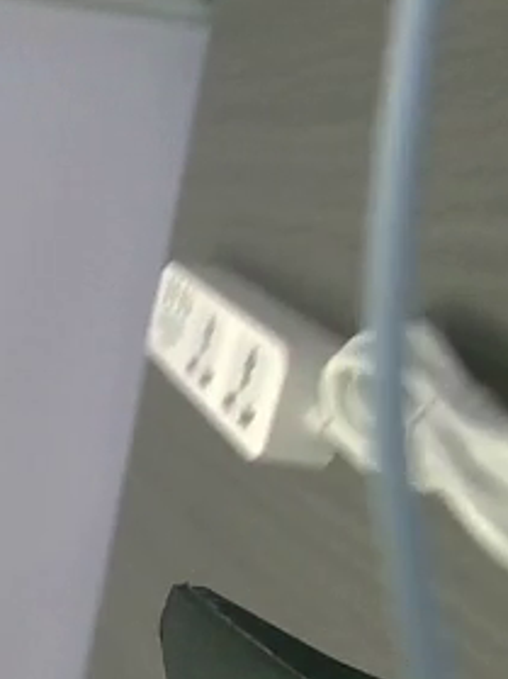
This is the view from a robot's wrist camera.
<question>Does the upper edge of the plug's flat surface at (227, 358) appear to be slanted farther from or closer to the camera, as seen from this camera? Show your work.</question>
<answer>Normal (right, down, forward): (-0.90, -0.09, -0.43)
Result: Farther</answer>
